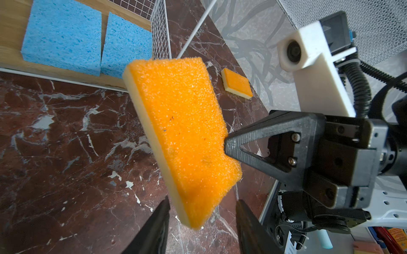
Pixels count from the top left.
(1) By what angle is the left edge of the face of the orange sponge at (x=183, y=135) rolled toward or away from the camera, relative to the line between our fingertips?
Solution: Toward by 39 degrees
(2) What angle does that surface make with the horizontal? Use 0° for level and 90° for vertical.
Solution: 13 degrees
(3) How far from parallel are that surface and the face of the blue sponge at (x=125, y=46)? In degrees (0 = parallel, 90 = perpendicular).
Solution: 13 degrees
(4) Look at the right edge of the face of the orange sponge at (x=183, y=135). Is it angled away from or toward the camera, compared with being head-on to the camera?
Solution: Away
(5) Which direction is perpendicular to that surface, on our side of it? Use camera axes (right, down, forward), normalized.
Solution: [0.64, -0.18, -0.75]
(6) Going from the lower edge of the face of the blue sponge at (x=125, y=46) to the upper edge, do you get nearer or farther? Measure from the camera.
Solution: Farther
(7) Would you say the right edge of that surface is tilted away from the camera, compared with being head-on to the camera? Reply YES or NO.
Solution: YES
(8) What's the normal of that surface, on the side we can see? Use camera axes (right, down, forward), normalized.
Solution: [0.57, -0.39, -0.73]
